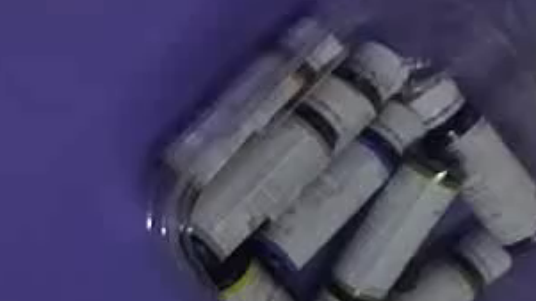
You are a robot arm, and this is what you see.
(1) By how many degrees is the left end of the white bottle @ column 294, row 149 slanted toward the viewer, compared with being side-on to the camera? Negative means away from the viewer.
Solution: 24
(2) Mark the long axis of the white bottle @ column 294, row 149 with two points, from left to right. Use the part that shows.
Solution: column 198, row 237 and column 396, row 54
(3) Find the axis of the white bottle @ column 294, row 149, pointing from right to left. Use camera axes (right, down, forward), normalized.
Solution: x=-0.67, y=0.63, z=-0.39
